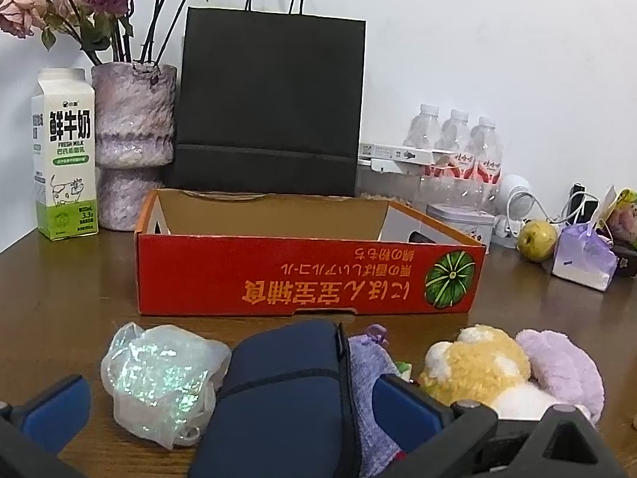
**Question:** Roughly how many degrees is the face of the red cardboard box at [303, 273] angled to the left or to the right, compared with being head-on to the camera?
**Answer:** Right by 16 degrees.

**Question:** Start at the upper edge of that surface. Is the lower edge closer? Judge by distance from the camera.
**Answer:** No.

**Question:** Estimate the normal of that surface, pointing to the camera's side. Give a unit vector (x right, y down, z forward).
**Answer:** x=0.29, y=0.31, z=-0.90

